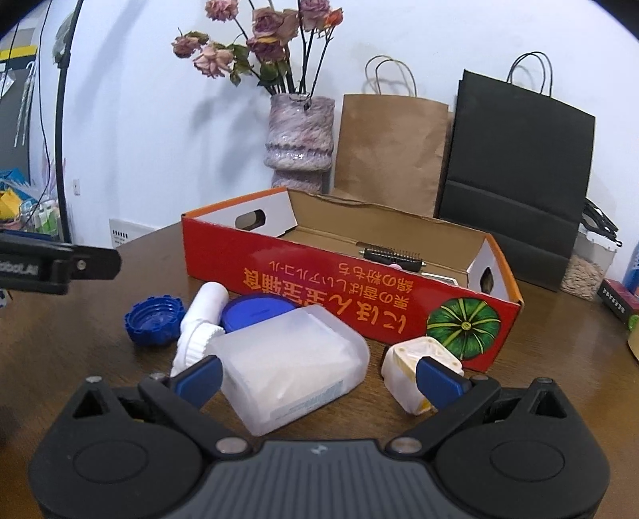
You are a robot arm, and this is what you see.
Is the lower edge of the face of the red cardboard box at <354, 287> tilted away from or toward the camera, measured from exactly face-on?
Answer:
away
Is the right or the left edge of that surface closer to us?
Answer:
right
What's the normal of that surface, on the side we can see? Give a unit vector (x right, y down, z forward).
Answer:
x=-0.40, y=0.37, z=-0.84
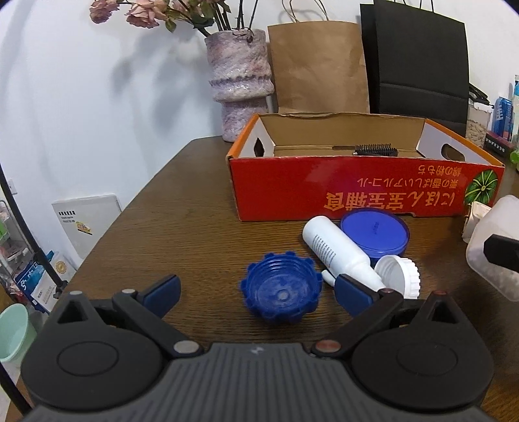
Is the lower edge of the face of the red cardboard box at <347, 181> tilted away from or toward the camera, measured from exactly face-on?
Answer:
away
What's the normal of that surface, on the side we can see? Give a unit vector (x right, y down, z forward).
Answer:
x=-0.09, y=0.59, z=-0.80
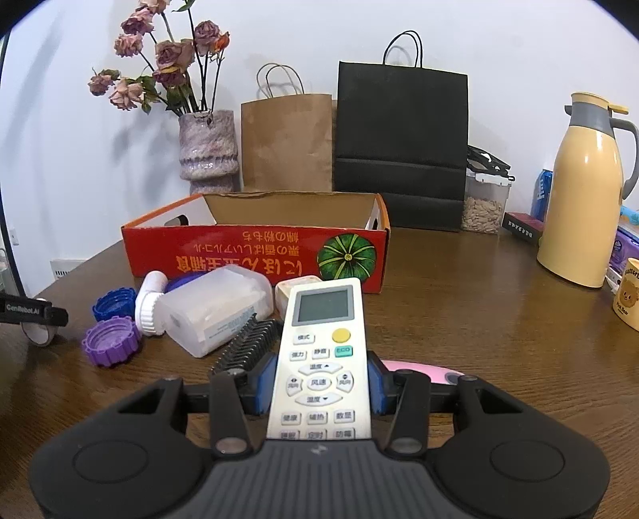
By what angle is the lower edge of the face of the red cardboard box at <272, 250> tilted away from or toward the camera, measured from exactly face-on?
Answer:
24° away
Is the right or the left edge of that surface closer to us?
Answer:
right
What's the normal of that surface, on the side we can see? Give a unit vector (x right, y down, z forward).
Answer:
x=-0.14, y=0.42, z=-0.90
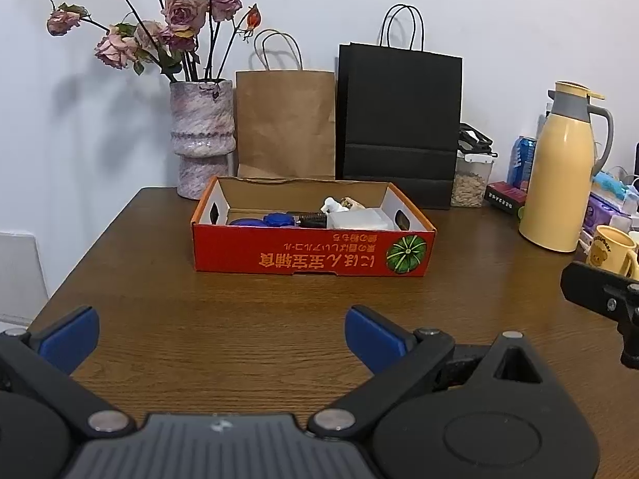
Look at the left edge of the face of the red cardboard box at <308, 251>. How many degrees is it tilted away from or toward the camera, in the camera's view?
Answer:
6° toward
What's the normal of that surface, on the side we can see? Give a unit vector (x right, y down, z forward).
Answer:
x=0.12, y=0.47, z=-0.88
